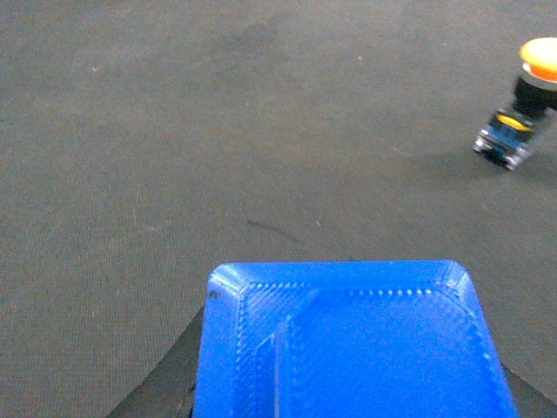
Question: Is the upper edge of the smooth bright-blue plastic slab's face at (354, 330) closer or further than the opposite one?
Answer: Further.

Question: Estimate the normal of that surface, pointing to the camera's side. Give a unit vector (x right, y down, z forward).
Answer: [-0.04, -0.58, -0.81]

